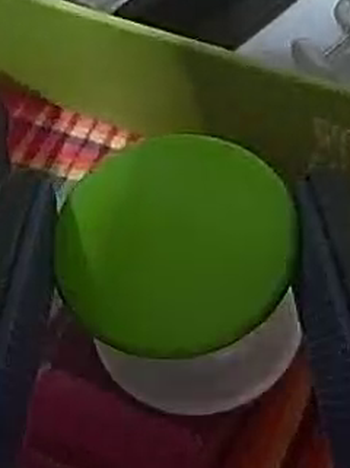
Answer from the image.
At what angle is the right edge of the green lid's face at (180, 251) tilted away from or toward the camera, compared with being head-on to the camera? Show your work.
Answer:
Normal (right, down, forward): x=-0.13, y=-0.38, z=-0.91
Result: 8° toward.
